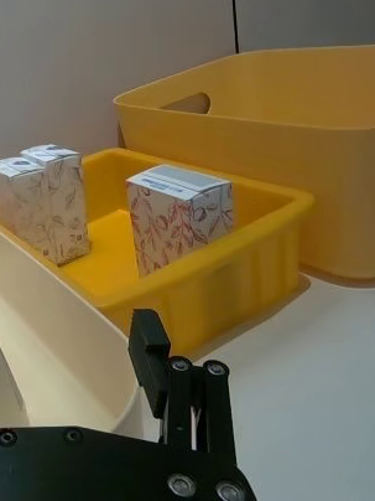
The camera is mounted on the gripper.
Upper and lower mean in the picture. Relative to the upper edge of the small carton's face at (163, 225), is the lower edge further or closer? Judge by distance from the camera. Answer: Further
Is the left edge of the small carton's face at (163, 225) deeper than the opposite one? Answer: Yes
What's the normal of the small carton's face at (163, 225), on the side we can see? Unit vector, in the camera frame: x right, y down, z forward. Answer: (-0.72, 0.41, -0.56)
